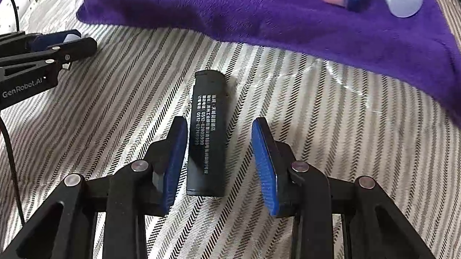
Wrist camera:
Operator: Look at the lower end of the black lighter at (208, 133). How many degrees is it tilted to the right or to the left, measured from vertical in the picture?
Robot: left by 4 degrees
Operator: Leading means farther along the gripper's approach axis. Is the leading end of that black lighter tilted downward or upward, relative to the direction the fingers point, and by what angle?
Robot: up by 41 degrees
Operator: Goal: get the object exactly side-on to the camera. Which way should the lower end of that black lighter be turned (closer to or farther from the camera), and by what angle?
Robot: turn it farther from the camera by 18 degrees
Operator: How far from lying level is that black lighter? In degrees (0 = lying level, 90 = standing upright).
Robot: 0 degrees
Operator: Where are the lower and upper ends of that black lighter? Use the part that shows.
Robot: (204, 196) and (213, 70)
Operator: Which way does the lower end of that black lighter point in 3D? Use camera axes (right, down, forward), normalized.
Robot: x=-0.02, y=0.95, z=-0.31
